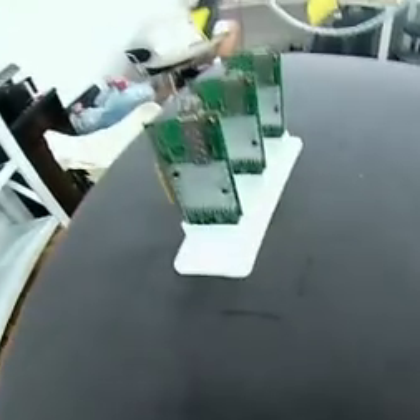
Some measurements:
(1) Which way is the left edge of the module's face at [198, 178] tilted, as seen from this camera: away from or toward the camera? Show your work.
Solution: Normal (right, down, forward): x=-0.31, y=0.67, z=-0.68
Result: Away
